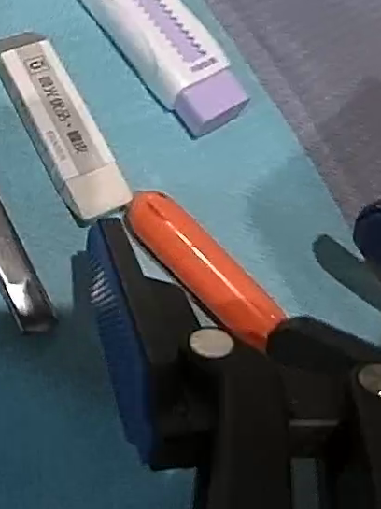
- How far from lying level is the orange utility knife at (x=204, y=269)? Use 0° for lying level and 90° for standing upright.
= 2°
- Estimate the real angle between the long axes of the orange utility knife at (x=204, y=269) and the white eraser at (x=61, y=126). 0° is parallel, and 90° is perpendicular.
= 17°
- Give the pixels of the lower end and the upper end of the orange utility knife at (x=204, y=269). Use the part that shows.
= (x=273, y=341) and (x=134, y=196)
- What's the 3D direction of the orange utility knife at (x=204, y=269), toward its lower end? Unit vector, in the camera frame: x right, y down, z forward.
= [0.70, 0.72, -0.02]
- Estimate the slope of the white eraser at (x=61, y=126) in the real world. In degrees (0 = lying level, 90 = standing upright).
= 1°
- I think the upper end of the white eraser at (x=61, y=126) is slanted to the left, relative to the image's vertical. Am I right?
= yep
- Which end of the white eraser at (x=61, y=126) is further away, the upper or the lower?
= the upper end
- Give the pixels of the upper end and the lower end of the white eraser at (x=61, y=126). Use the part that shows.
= (x=13, y=33) and (x=107, y=218)
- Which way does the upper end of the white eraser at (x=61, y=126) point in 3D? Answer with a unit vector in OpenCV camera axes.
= [-0.47, -0.88, 0.10]
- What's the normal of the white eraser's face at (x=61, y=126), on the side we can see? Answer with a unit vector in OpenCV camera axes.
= [0.32, -0.27, -0.91]
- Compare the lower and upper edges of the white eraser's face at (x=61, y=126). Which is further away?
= the upper edge
